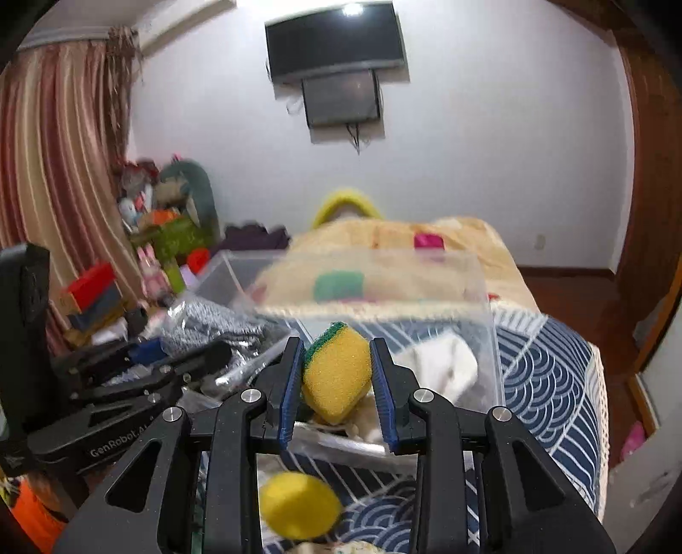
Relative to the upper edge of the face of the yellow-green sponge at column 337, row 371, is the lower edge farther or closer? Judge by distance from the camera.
closer
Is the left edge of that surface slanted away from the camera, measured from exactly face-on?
no
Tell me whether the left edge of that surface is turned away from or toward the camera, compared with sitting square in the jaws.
toward
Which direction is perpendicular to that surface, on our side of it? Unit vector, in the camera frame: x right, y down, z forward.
[0.17, -0.55, -0.82]
